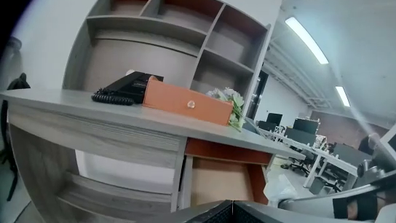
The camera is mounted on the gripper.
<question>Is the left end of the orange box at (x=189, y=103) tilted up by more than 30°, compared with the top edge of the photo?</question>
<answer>no</answer>
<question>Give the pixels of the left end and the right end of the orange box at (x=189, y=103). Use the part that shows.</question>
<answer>(x=145, y=92) and (x=230, y=116)</answer>
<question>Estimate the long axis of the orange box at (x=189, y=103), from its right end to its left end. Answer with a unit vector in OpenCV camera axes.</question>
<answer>(-0.95, -0.27, -0.12)</answer>
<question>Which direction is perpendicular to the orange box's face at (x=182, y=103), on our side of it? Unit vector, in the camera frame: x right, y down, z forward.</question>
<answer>(0.13, 0.01, -0.99)</answer>
